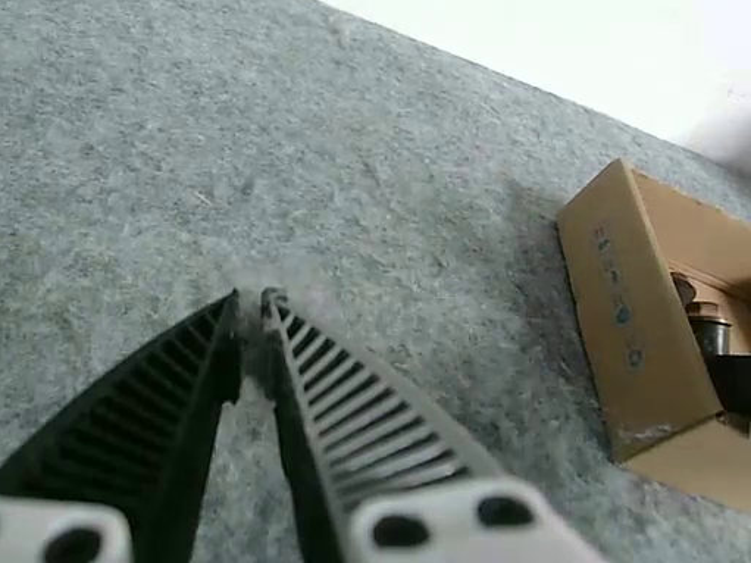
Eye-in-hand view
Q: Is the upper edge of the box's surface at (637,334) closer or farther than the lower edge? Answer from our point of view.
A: farther
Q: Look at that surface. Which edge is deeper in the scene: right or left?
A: left
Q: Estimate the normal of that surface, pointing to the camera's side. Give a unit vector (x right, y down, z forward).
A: (-0.87, -0.35, -0.35)
